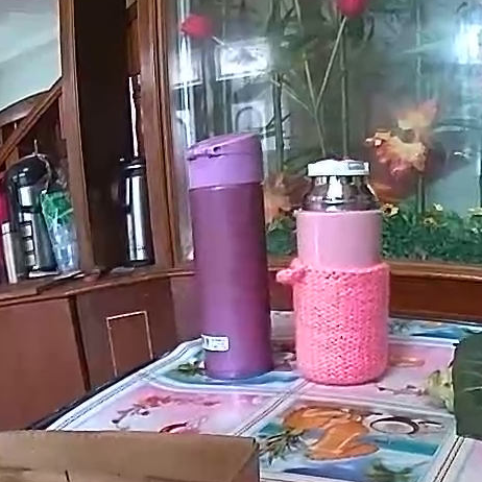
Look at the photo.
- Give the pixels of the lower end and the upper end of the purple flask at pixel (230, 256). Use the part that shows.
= (240, 379) and (222, 135)
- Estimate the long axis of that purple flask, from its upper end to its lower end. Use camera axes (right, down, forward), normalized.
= x=0.08, y=0.99, z=0.07
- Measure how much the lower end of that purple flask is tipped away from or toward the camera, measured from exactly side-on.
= Away by 5 degrees.
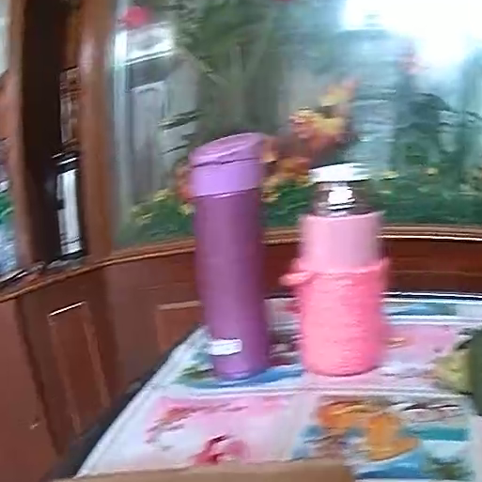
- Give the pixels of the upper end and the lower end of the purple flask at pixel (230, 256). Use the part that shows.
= (224, 136) and (242, 378)
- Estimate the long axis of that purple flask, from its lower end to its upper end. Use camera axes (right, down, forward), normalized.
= x=-0.10, y=-0.98, z=-0.16
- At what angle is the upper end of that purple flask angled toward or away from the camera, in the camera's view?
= Toward by 11 degrees.
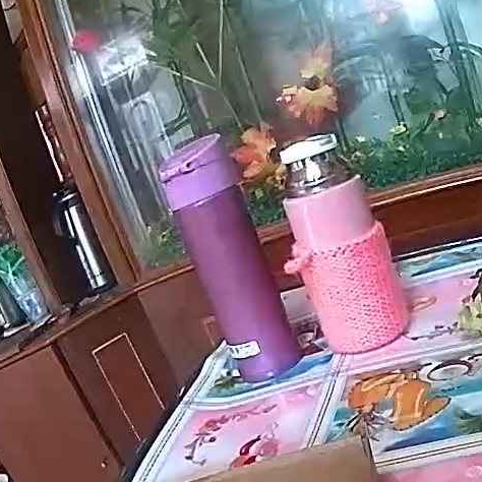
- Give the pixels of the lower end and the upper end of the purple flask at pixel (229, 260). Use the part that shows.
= (279, 375) and (183, 144)
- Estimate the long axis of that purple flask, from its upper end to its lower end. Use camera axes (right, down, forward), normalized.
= x=0.39, y=0.91, z=0.14
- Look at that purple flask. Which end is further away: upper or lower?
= Lower.
